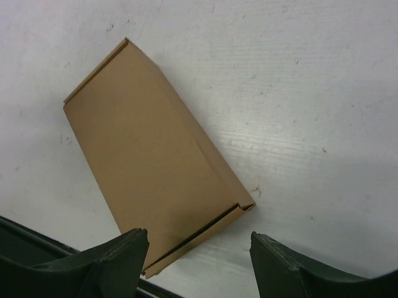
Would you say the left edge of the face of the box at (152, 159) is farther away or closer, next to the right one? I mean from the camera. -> Farther away
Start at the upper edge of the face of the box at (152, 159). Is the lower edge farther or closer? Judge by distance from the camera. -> Closer
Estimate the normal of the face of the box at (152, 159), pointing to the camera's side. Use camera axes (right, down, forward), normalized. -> [-0.39, -0.16, -0.91]
